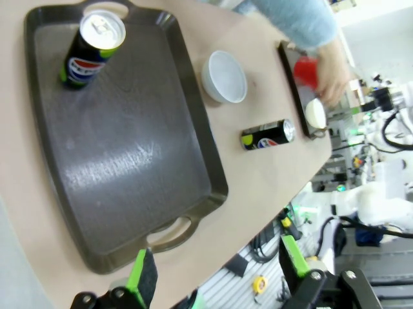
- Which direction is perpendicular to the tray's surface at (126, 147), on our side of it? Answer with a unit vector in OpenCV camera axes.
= (0.70, -0.13, -0.71)
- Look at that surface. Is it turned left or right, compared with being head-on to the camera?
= Right
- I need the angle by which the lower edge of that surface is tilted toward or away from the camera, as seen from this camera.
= 10° toward
